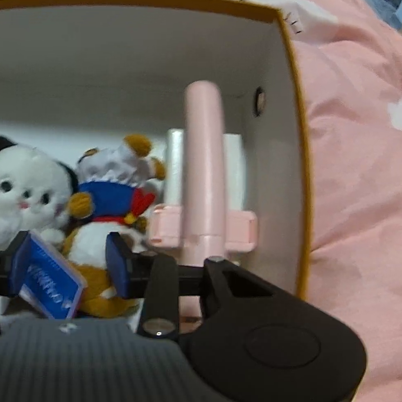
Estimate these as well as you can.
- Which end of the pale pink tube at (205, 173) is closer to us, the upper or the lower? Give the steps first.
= Ends: upper (201, 81); lower (201, 265)
Axis, lower to upper (right, down, forward): x=0.02, y=-0.94, z=0.34
Result: Lower.
